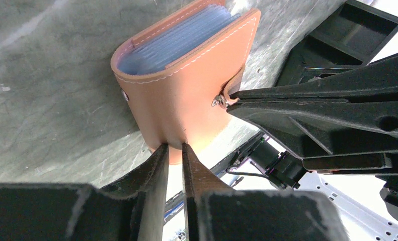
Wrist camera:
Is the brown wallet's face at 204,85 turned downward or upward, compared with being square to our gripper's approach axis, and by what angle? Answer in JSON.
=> {"direction": "down", "degrees": 5}
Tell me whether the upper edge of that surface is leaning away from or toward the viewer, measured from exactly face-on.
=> Toward.
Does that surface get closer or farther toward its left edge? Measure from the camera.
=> Closer.
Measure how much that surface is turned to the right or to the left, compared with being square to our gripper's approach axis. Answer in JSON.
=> {"direction": "right", "degrees": 41}
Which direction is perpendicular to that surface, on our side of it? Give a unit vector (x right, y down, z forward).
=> x=0.68, y=0.63, z=-0.38
